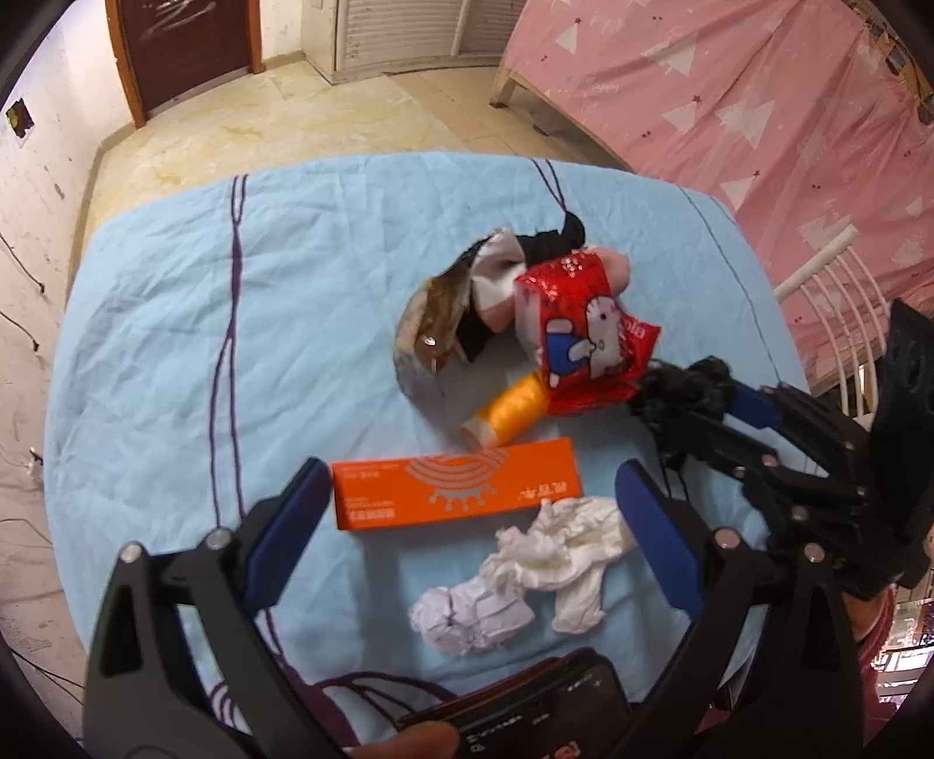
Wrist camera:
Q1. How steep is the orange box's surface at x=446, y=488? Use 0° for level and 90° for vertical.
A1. 3°

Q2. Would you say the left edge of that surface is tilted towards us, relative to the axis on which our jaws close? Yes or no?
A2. yes

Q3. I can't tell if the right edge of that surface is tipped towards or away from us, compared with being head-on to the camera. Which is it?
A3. away from us

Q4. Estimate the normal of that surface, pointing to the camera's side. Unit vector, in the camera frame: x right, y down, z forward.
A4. [0.21, -0.37, -0.91]

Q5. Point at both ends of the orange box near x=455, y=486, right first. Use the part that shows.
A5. x=576, y=465 and x=334, y=498

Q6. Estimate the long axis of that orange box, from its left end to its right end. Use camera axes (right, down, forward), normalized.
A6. [0.96, -0.07, 0.26]

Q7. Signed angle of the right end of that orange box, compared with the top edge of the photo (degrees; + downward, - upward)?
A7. -8

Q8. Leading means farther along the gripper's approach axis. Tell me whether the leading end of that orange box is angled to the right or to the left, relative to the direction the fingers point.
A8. to the right

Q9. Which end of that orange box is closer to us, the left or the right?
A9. the left end

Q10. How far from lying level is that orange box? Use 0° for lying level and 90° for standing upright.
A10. 1°

